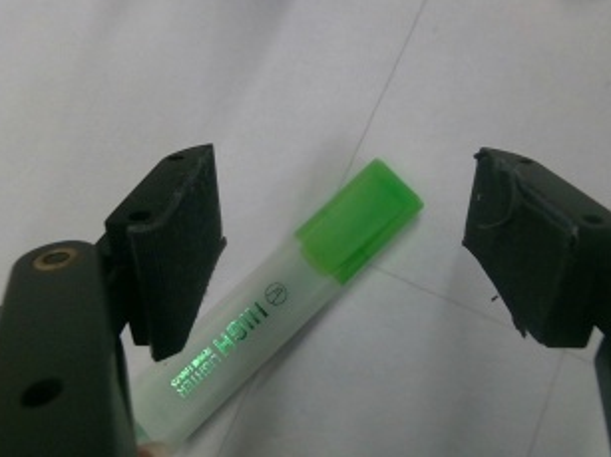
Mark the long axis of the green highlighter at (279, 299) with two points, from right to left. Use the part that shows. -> (402, 179) and (137, 438)
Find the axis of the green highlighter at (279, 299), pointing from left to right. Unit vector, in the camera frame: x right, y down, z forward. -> (0.72, -0.69, 0.07)
